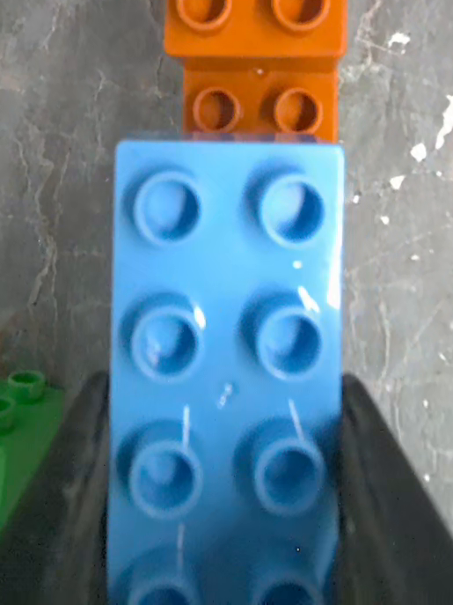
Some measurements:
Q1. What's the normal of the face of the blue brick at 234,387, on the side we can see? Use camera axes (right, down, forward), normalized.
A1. x=0.04, y=0.25, z=-0.97

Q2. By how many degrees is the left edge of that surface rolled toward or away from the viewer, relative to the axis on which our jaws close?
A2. toward by 2°

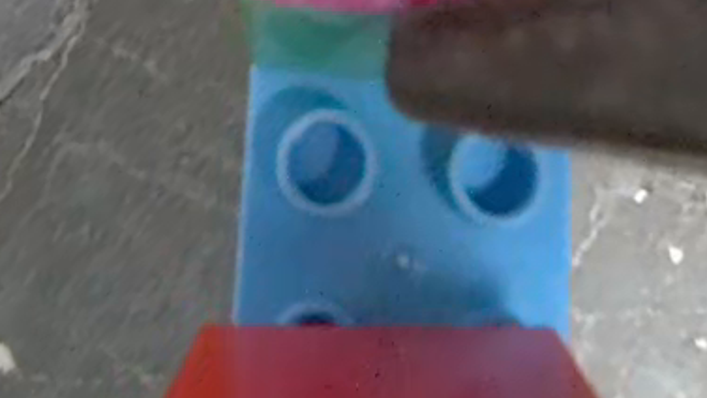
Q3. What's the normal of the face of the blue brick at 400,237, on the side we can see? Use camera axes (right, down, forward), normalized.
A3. x=0.07, y=0.06, z=-1.00

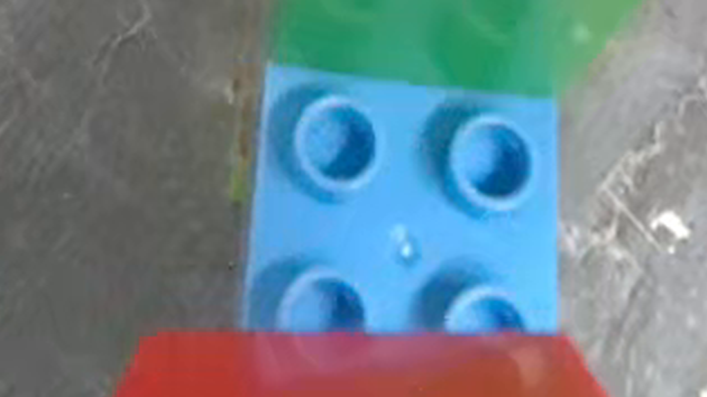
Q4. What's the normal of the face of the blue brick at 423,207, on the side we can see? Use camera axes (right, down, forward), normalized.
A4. x=-0.06, y=-0.18, z=-0.98

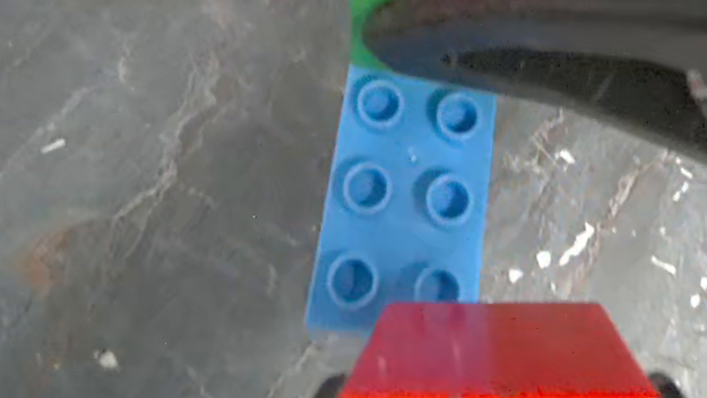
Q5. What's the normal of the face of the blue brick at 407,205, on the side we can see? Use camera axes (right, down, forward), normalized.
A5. x=-0.04, y=-0.16, z=-0.99

